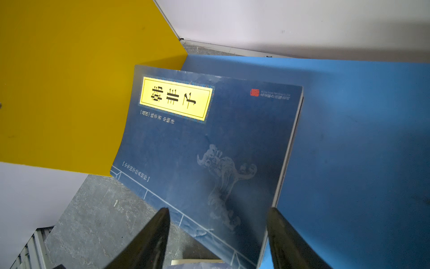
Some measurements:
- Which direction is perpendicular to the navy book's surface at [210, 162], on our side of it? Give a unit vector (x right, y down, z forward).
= (-0.48, -0.19, -0.86)
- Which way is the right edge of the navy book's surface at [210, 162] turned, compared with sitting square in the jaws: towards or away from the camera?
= towards
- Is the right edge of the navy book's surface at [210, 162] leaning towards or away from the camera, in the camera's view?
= towards
